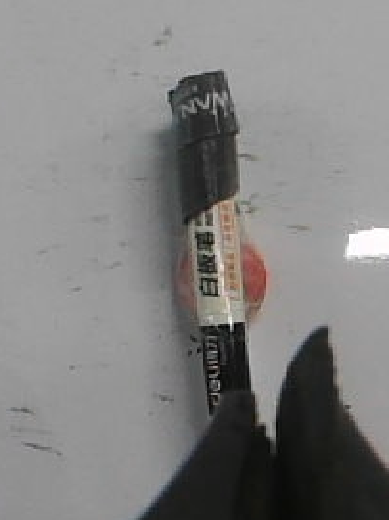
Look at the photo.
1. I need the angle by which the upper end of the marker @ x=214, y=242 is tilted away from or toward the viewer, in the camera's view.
away by 1 degree
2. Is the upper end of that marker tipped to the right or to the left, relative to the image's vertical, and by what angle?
left by 5 degrees
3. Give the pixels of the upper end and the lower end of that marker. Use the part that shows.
x=200, y=73 and x=228, y=411
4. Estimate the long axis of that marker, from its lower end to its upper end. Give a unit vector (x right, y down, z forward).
(-0.08, -1.00, -0.01)
